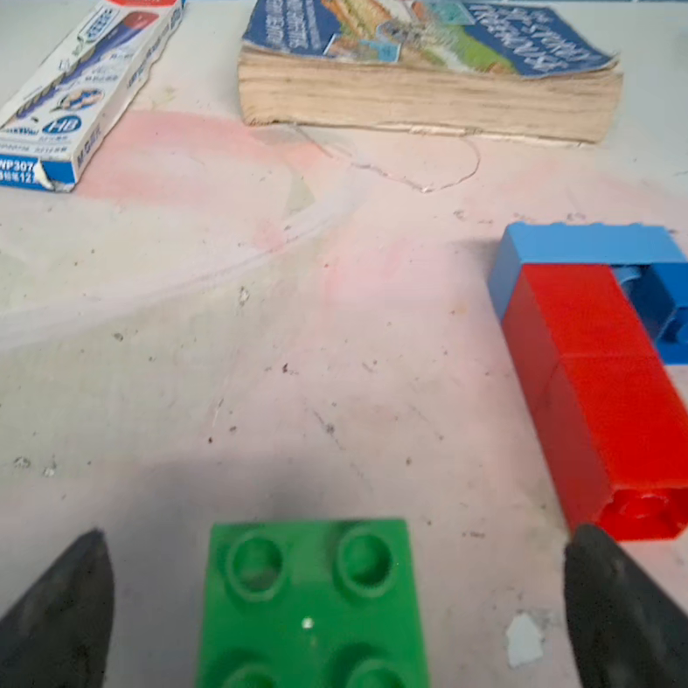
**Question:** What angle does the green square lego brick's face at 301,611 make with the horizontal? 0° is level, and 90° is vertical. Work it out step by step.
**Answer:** Normal (right, down, forward): (0.04, -0.53, -0.85)
Up: (0.07, -0.61, -0.79)
Result: 6 deg

